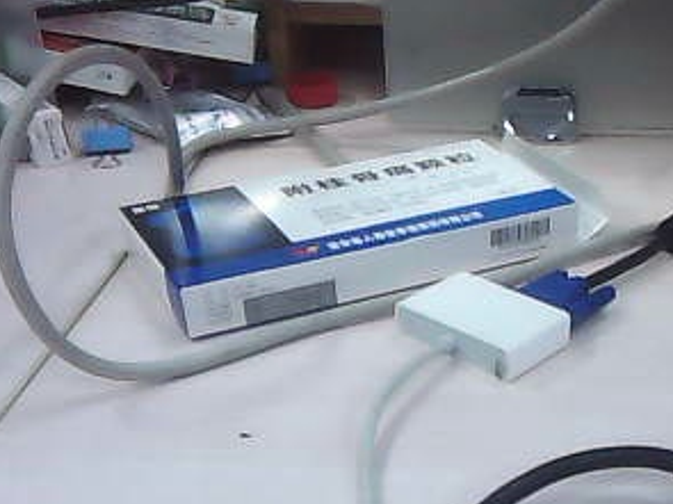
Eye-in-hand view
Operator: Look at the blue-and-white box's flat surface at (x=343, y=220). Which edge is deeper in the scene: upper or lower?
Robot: upper
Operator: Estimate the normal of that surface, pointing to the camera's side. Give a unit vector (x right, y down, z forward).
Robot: x=-0.06, y=-0.90, z=-0.43
